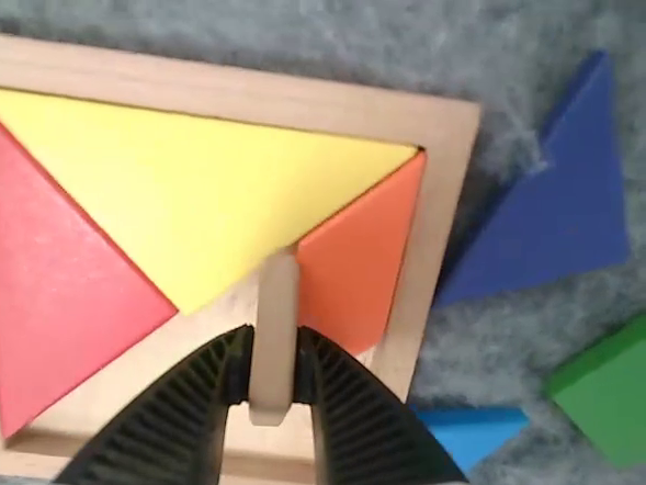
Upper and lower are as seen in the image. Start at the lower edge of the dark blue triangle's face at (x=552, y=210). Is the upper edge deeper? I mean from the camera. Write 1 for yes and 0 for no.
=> 0
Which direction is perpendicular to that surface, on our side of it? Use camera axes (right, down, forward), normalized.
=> (0.00, 0.34, -0.94)
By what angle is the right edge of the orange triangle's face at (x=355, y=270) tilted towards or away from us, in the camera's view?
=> 5° away.
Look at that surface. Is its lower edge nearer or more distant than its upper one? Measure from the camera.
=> More distant.
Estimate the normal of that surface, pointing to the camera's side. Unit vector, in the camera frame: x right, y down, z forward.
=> (0.02, 0.36, -0.93)
